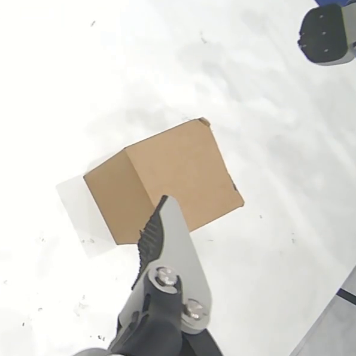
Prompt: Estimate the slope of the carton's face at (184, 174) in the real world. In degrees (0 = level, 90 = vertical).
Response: 4°

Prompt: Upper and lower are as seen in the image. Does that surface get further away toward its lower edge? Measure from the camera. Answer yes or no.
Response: no

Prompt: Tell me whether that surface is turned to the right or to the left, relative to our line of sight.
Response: right

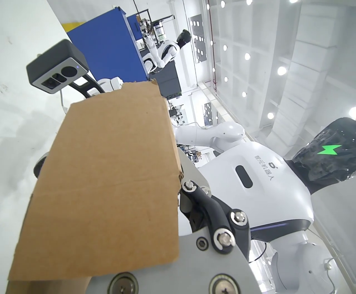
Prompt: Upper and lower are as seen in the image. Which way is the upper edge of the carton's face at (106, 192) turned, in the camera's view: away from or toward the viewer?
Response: away

